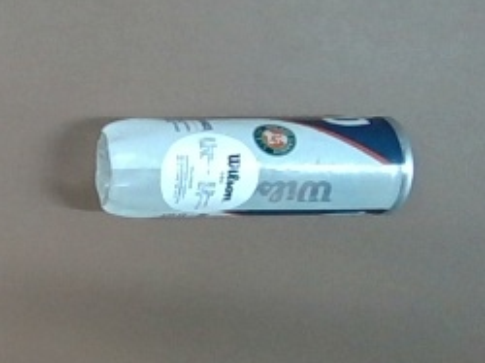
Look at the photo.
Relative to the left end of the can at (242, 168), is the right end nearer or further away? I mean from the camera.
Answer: further away
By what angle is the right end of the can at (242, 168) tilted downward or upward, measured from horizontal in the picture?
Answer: up by 1°
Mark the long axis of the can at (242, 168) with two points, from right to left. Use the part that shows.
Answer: (412, 164) and (95, 171)
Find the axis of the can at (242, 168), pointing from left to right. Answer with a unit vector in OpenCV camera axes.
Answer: [0.94, -0.02, 0.35]
